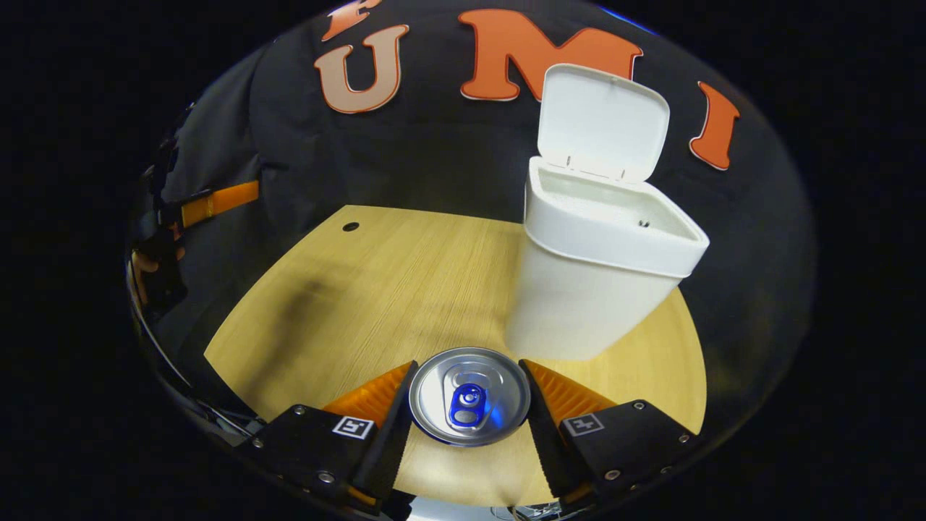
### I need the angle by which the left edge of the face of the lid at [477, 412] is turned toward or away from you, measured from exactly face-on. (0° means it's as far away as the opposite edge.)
Toward by 4 degrees

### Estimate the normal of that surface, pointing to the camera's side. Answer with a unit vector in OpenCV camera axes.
[0.01, -0.66, -0.75]

